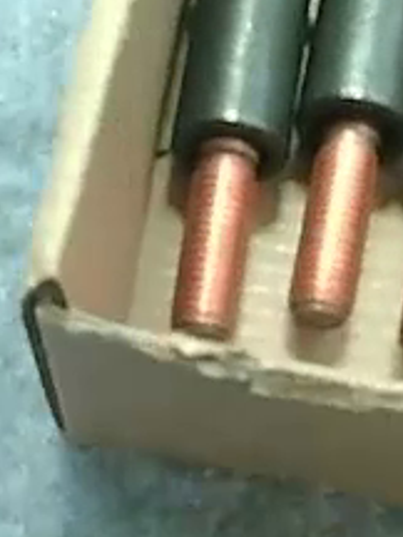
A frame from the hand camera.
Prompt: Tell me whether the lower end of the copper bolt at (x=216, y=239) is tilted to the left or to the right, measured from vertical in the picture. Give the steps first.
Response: Ends: lower (x=199, y=337); upper (x=233, y=138)
Result: To the left.

